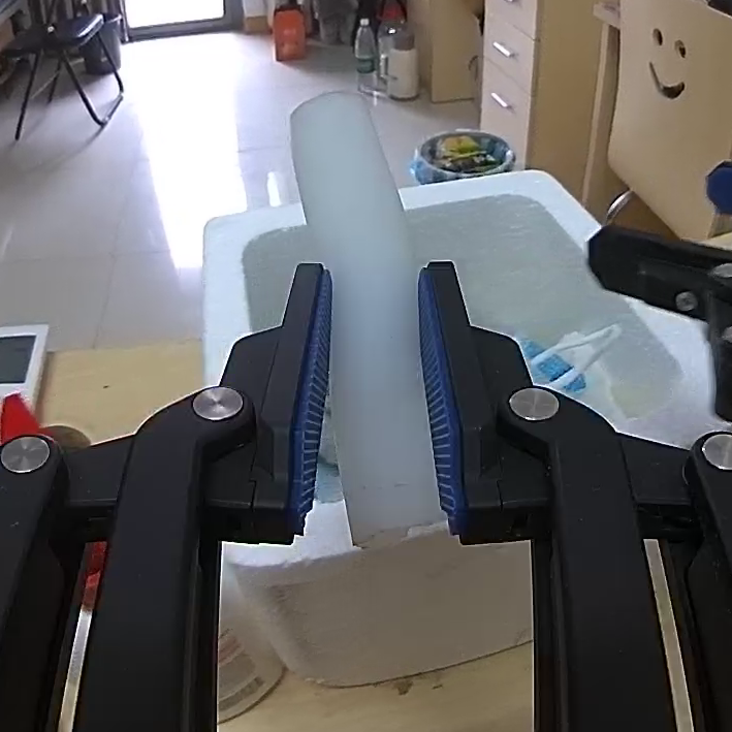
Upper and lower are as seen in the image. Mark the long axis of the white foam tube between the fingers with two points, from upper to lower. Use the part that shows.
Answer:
(338, 91) and (403, 543)
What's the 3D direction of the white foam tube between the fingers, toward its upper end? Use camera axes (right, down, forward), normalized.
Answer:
[-0.12, -0.92, 0.37]
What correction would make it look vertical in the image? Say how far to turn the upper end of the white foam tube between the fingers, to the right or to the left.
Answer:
turn it right by 8 degrees
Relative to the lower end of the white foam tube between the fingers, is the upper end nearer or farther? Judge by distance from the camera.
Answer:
farther
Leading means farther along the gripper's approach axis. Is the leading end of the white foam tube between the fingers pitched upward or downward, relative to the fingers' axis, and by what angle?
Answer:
up by 31 degrees
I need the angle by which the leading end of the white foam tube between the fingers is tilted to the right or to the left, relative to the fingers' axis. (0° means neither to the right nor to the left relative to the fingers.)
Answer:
left by 8 degrees
